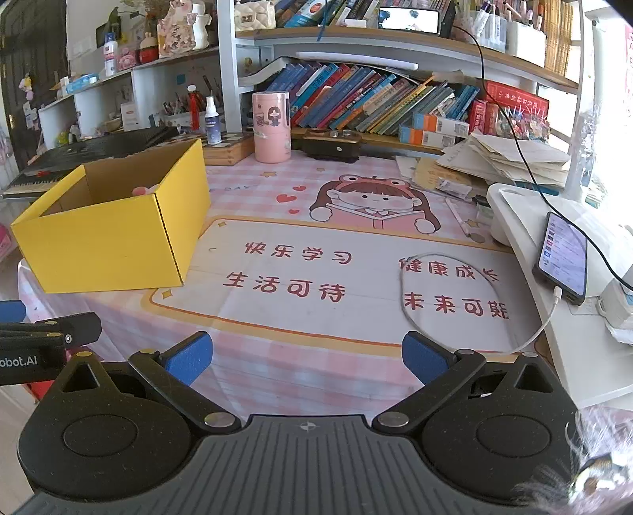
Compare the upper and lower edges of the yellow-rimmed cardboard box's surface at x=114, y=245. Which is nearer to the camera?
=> upper
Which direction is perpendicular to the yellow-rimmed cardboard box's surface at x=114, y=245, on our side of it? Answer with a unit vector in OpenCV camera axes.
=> [0.15, 0.61, -0.78]
